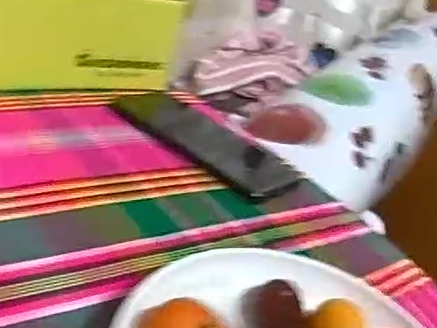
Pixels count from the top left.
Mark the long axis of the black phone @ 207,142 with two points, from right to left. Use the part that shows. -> 293,197 and 119,92
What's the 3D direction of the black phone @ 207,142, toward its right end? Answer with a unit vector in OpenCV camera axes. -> x=0.77, y=0.48, z=-0.42
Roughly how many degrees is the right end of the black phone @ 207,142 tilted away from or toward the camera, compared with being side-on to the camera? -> toward the camera by 28 degrees
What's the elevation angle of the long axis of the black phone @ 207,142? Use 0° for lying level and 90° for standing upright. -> 0 degrees
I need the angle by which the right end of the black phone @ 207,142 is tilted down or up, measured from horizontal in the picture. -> down by 31 degrees
